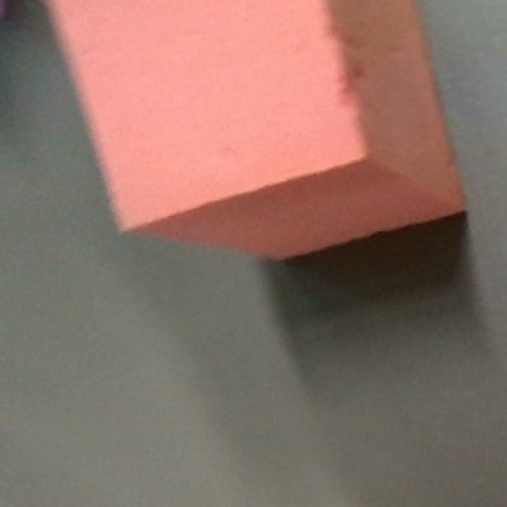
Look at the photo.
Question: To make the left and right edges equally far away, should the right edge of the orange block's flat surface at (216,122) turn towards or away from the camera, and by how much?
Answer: Turn it 35° away from the camera.

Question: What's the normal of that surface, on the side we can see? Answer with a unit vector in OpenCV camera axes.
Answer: x=-0.55, y=-0.07, z=-0.83

